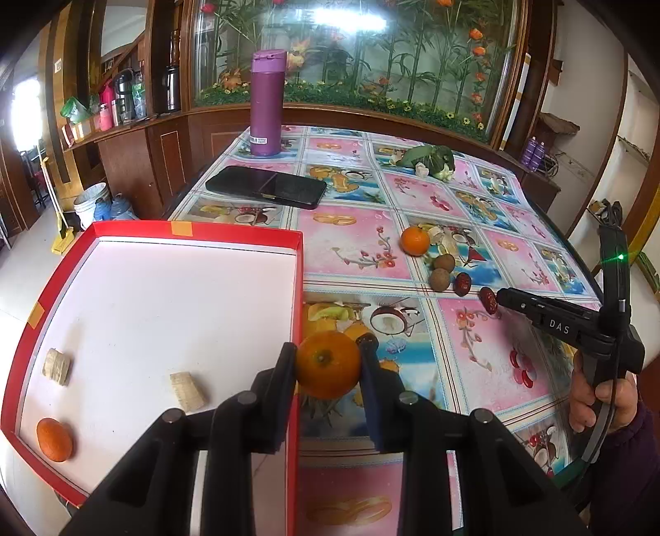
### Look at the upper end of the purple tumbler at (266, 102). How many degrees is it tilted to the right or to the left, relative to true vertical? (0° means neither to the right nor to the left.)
3 degrees left

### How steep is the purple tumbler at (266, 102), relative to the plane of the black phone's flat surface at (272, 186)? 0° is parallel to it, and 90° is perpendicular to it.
86 degrees

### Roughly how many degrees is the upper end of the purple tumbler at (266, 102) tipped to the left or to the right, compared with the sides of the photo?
2 degrees right

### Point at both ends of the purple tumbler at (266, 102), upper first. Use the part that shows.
(269, 49) and (265, 156)

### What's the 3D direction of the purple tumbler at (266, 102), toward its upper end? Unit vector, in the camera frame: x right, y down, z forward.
x=0.12, y=-0.72, z=-0.69

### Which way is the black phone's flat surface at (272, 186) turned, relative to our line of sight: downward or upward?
up

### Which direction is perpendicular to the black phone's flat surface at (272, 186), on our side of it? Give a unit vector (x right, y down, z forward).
x=0.17, y=-0.68, z=-0.71

